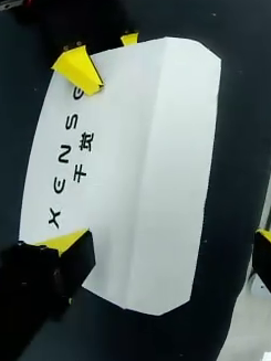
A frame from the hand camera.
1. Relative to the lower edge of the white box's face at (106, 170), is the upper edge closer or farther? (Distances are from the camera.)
Farther
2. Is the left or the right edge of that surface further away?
Left
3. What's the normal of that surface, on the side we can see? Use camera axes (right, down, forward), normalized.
x=-0.56, y=-0.09, z=-0.82
